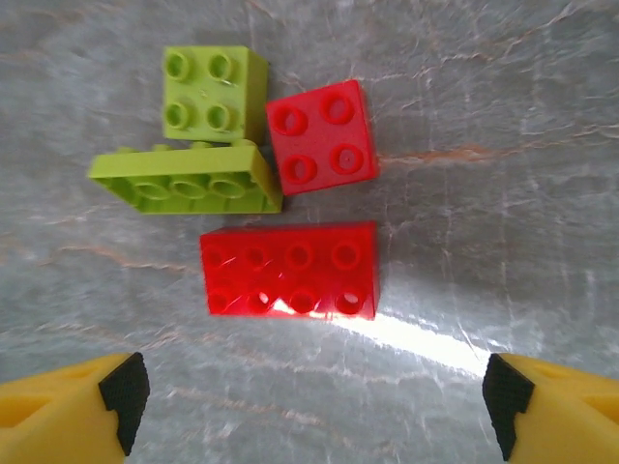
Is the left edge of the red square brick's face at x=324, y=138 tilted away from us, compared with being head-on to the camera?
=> Yes
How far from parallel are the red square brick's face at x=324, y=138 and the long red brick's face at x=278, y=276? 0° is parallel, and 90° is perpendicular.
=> 1°
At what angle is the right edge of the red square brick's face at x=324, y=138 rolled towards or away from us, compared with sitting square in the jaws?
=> 16° towards
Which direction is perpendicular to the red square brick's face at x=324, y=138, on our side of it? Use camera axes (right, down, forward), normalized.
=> x=-0.28, y=0.14, z=-0.95
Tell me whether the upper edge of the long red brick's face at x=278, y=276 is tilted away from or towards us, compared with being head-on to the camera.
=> Towards
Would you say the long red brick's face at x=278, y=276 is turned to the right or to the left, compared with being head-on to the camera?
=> Left
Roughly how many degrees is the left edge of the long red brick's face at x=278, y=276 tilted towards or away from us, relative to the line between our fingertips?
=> 15° away
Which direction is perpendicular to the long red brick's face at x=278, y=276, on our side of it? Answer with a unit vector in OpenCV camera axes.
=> x=-0.27, y=0.16, z=-0.95
